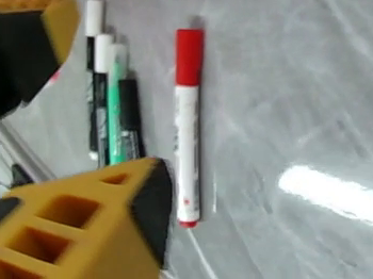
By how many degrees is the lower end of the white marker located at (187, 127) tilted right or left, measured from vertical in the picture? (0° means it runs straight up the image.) 0 degrees
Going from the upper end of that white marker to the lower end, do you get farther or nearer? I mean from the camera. farther
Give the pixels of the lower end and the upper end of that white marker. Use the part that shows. (189, 227) and (189, 25)
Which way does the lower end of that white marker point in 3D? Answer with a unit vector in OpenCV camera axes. [-0.02, 0.96, 0.27]
